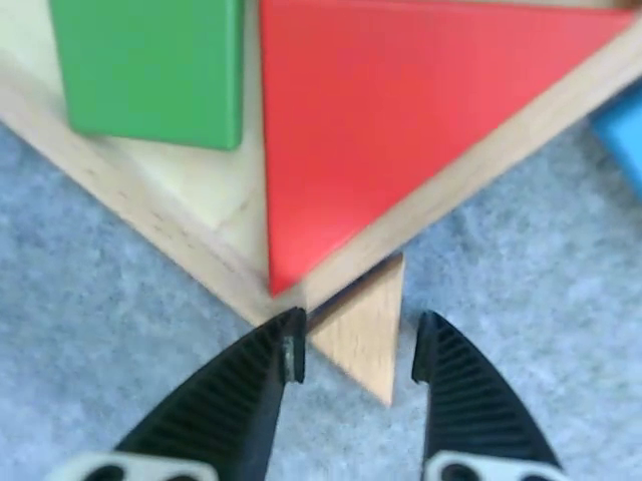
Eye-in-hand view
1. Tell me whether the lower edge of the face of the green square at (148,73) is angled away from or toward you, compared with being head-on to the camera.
away from me
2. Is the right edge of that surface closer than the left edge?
yep
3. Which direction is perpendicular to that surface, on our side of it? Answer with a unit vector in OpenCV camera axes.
[-0.09, 0.48, -0.87]
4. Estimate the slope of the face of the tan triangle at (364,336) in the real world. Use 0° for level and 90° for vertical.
1 degree
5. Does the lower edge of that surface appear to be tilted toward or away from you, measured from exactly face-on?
away from me
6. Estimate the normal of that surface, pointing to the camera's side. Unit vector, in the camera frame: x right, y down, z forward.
[-0.06, 0.47, -0.88]
